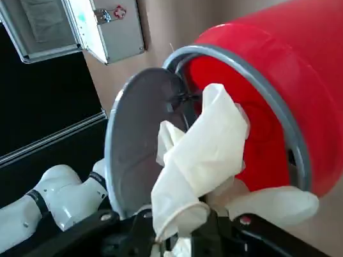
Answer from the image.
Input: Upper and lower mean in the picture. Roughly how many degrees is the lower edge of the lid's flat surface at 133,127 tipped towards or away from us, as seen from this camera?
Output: 0°
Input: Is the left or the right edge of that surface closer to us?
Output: left
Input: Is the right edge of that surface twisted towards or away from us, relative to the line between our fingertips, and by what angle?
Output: 74° away
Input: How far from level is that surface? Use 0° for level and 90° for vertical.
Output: 55°
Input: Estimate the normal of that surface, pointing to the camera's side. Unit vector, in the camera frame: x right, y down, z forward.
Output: (0.91, -0.01, -0.41)
